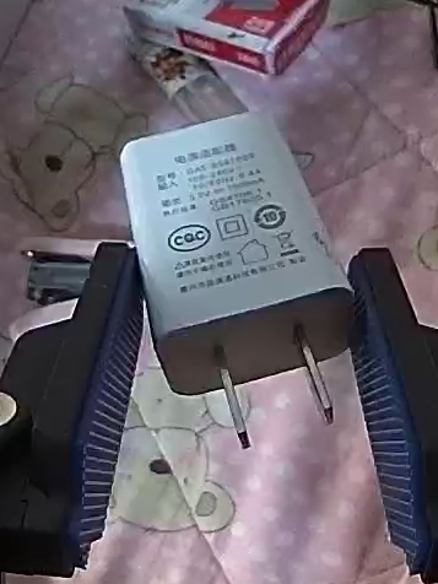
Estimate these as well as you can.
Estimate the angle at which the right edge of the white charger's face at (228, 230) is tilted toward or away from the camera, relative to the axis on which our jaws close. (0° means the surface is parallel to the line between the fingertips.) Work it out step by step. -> Normal (right, down, forward): (-0.15, -0.57, -0.81)
Line between the fingertips: (1.00, 0.01, -0.02)
Result: 8° toward the camera
